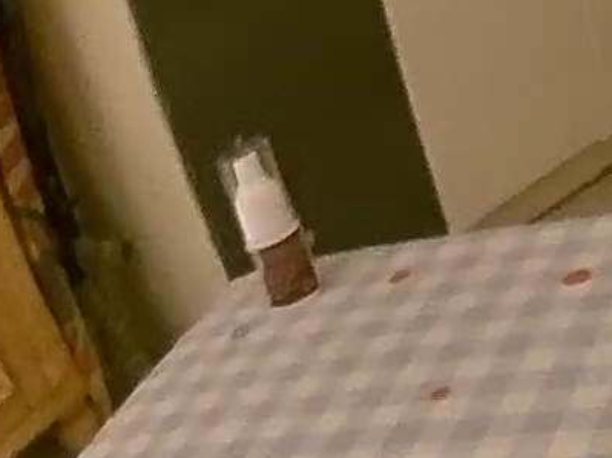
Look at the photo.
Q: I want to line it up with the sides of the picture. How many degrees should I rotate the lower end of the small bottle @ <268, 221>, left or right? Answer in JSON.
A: {"turn": "left", "degrees": 23}
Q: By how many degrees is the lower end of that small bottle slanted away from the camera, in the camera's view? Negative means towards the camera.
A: 5
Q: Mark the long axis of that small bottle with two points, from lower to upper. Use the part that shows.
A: <302, 299> and <236, 142>
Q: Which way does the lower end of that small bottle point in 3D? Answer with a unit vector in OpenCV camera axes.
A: x=0.41, y=0.90, z=0.12
